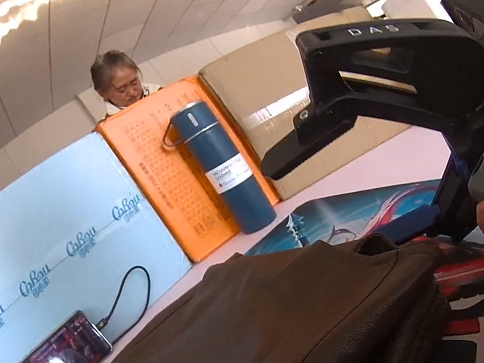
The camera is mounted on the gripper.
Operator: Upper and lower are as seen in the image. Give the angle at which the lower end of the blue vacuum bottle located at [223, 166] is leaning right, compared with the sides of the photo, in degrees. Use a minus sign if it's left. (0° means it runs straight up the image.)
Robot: 33
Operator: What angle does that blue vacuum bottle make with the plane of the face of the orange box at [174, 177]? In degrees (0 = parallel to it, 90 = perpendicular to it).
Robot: 2 degrees
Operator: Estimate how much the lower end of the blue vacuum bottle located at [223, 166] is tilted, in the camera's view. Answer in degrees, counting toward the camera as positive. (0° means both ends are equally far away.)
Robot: -3
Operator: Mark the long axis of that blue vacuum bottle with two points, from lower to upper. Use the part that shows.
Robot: [261, 228] and [182, 107]
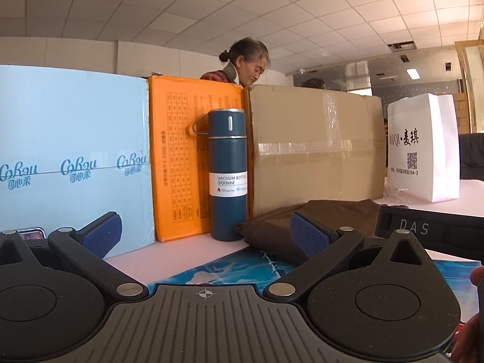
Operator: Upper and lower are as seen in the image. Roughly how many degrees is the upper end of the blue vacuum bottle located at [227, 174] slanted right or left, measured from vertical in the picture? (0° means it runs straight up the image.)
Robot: Left by 2 degrees
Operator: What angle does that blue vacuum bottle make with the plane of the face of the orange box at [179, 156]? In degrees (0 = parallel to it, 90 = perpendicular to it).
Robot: 2 degrees
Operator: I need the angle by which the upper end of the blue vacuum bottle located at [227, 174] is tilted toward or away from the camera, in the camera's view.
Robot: Toward the camera by 8 degrees
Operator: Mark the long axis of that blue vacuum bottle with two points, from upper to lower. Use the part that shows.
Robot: [225, 108] and [229, 241]
